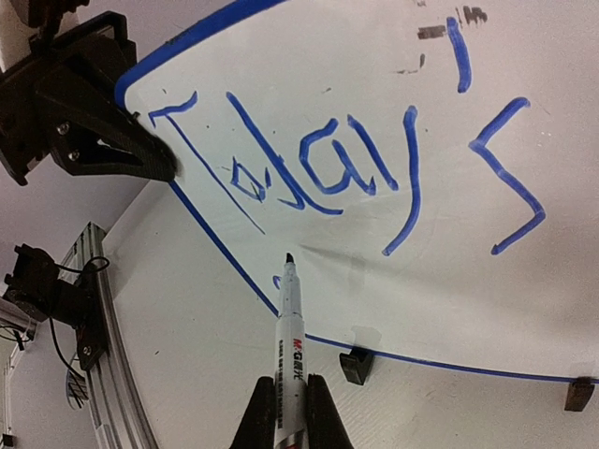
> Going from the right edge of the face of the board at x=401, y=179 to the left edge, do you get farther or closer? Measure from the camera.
Farther.
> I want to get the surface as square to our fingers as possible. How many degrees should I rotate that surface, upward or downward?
Turn it upward by 26 degrees.
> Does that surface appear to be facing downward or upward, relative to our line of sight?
Downward.
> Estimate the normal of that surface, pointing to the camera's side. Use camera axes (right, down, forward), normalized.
(-0.40, 0.72, -0.57)
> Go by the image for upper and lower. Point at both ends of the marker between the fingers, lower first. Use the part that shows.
x=290, y=448 and x=290, y=253
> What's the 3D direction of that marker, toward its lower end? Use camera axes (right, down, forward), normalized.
(0.02, 0.58, -0.81)
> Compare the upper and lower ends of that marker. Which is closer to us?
The lower end.
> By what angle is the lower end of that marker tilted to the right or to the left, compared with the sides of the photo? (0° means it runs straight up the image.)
0 degrees.
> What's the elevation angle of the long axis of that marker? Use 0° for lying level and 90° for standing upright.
17 degrees.
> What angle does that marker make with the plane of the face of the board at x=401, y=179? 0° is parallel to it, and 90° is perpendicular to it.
61 degrees.
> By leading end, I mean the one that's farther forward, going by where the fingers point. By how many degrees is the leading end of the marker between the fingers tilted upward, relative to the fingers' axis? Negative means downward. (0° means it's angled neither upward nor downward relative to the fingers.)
10
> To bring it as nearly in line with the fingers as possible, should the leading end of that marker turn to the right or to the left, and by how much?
0 degrees.
